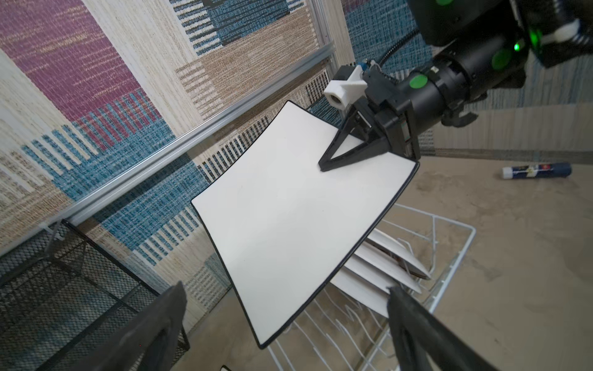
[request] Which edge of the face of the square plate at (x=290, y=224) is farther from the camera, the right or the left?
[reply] The left edge.
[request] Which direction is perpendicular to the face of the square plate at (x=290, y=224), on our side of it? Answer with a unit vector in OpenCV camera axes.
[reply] (-0.38, -0.49, -0.79)
